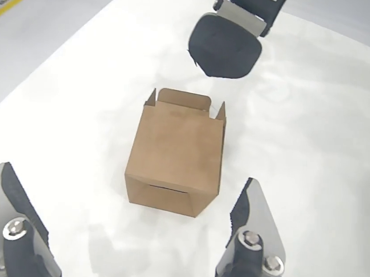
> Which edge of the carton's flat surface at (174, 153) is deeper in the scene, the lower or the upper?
The upper edge.
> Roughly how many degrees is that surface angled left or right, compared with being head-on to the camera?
9° right.
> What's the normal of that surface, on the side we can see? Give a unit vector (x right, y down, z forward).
x=0.18, y=-0.55, z=-0.81
